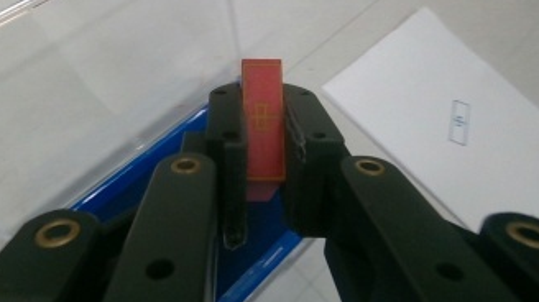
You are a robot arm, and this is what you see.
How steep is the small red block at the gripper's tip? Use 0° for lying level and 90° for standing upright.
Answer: 12°
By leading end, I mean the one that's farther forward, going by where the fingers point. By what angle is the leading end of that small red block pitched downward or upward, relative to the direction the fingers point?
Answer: 63° upward
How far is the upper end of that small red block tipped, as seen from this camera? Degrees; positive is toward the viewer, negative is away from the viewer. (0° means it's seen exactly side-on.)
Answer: -13
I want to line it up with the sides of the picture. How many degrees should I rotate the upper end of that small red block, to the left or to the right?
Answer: turn it 5° to the right
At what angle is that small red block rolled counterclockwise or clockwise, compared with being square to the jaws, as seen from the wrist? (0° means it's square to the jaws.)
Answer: 4° counterclockwise
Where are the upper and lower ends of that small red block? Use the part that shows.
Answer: (260, 58) and (271, 200)
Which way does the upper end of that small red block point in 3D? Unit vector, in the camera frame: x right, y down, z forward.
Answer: x=-0.08, y=-0.99, z=0.15
